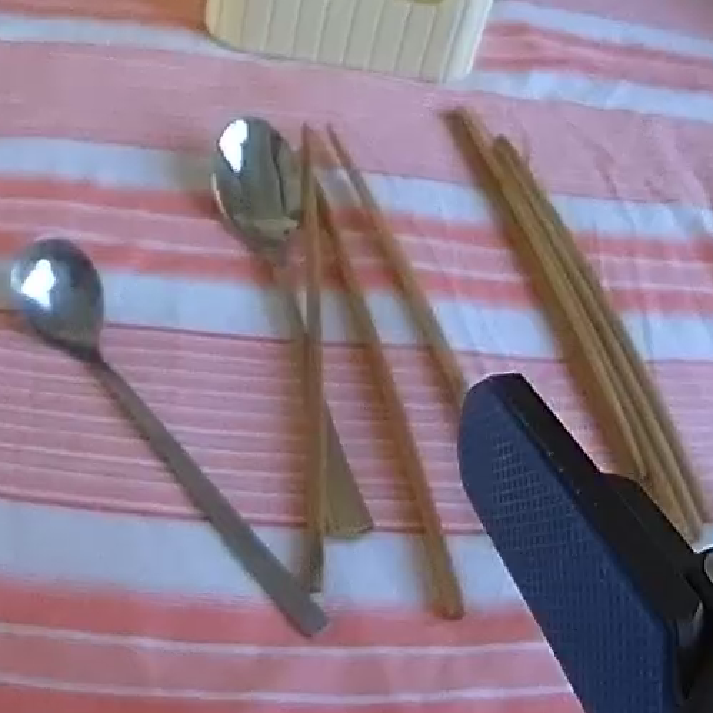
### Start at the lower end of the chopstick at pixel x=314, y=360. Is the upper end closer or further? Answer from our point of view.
Further.

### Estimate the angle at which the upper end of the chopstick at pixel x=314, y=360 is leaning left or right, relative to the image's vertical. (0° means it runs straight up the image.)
Left by 1 degree.

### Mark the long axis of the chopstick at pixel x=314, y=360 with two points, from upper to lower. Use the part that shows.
x=305, y=125 and x=313, y=595

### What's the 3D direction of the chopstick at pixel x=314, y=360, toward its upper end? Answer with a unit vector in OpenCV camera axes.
x=-0.06, y=-0.79, z=0.60

